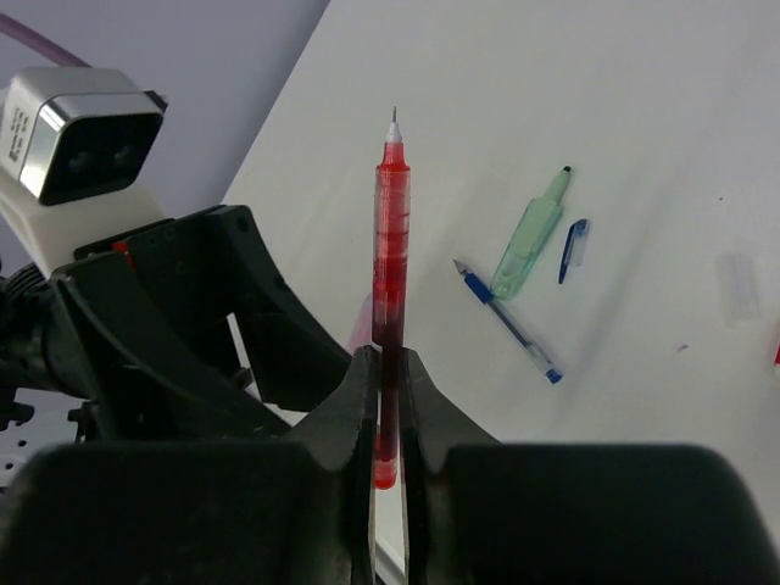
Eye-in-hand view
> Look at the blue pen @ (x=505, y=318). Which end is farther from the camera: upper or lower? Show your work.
Ends: lower (x=559, y=380); upper (x=454, y=259)
Axis, upper to lower (right, down, forward): x=0.46, y=0.66, z=-0.59
Result: upper
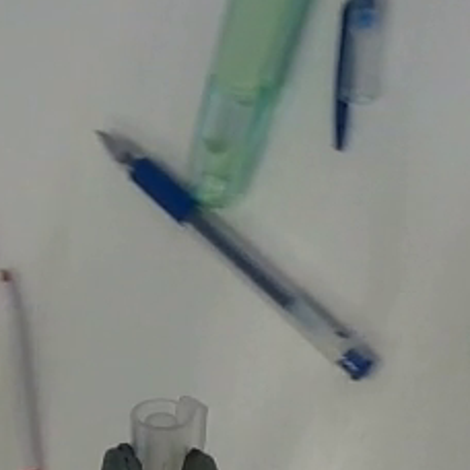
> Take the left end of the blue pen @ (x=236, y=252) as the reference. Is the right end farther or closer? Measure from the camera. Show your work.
Ends: right (x=371, y=372); left (x=99, y=131)
Axis, left to right (right, down, forward): x=0.69, y=0.59, z=-0.42
Result: closer
